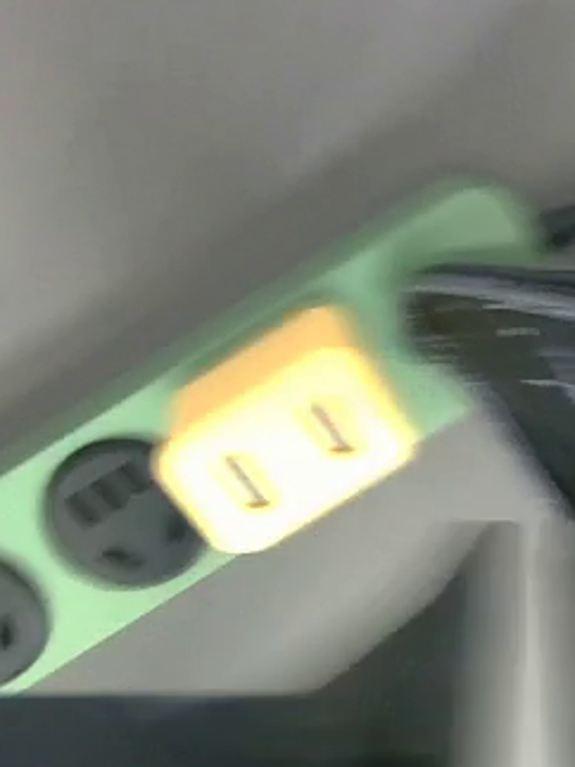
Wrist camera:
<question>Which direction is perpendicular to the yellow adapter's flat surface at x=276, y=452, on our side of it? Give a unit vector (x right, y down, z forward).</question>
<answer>[0.02, 0.29, -0.96]</answer>
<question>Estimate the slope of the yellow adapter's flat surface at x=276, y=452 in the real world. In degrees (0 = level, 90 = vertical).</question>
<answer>2°.</answer>
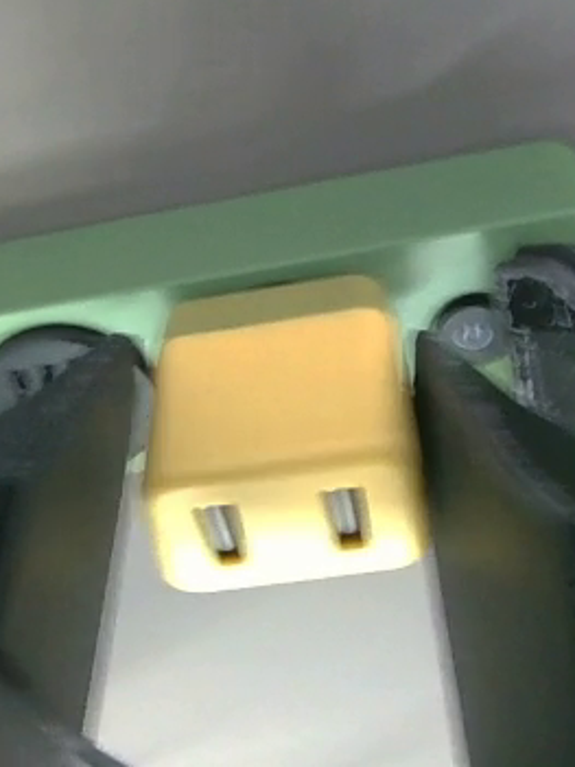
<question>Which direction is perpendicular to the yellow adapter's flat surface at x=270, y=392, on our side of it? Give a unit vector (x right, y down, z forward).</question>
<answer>[-0.13, -0.67, -0.73]</answer>
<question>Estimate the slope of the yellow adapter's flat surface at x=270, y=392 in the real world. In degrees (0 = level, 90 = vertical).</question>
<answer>85°.</answer>
